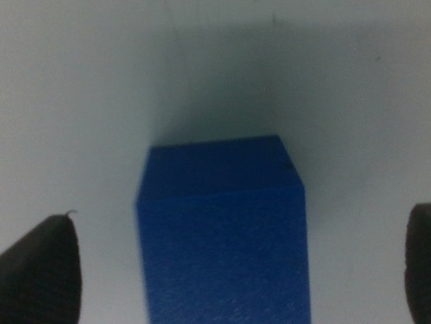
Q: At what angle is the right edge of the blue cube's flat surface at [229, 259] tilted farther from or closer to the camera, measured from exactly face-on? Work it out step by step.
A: Normal (right, down, forward): (0.01, 0.31, -0.95)
Result: 2 degrees farther from the camera
